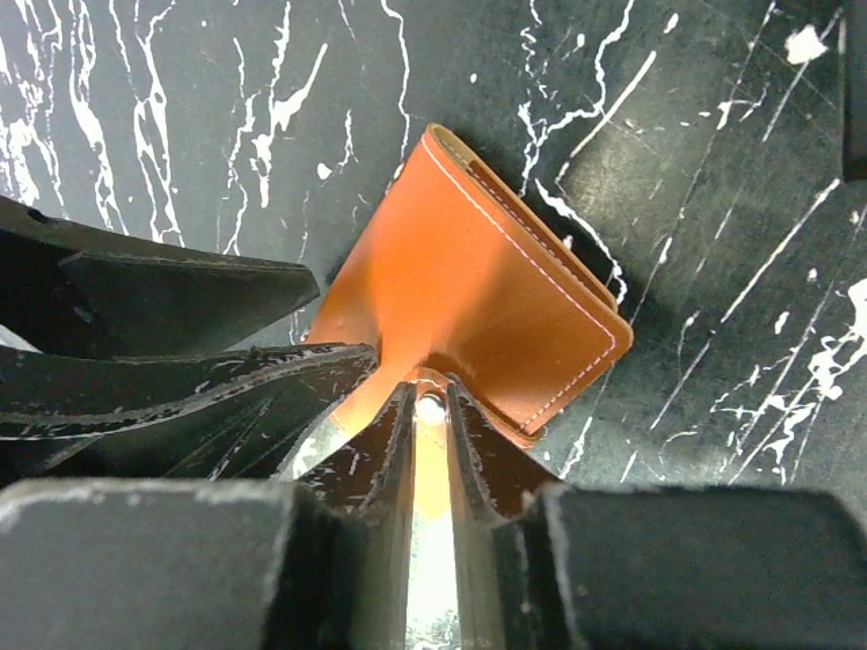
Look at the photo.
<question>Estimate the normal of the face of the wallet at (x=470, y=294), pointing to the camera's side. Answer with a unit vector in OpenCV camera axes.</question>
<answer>(-0.60, 0.26, -0.76)</answer>
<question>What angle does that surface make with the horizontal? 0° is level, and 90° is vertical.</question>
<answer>3°</answer>
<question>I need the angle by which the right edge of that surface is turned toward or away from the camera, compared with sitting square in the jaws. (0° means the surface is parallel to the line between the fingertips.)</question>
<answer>toward by 36°</answer>
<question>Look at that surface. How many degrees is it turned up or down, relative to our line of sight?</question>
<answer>down by 15°</answer>
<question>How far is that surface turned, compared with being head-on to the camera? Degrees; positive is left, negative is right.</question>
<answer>34</answer>
